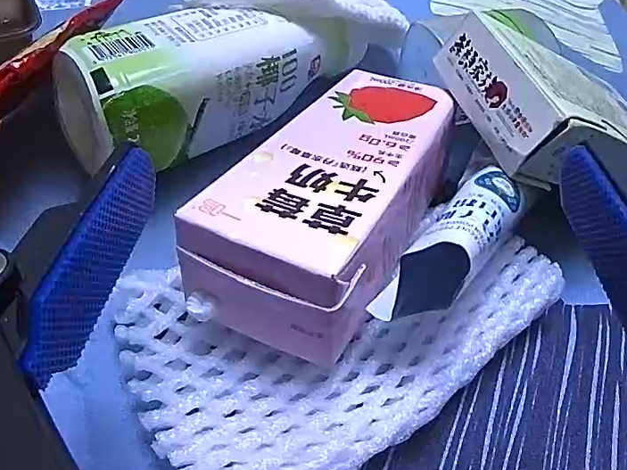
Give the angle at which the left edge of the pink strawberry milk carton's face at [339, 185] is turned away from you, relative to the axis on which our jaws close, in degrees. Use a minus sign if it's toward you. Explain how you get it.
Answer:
Normal (right, down, forward): (0.03, -0.75, -0.66)
Line between the fingertips: (1.00, 0.01, -0.05)
Result: -3
